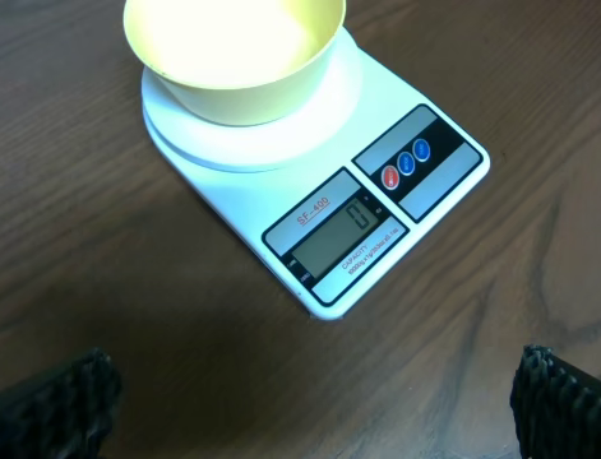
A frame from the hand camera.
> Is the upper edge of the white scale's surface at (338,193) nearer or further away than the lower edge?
Further away.
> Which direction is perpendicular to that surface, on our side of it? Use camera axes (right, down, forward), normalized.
(0.04, -0.35, -0.94)
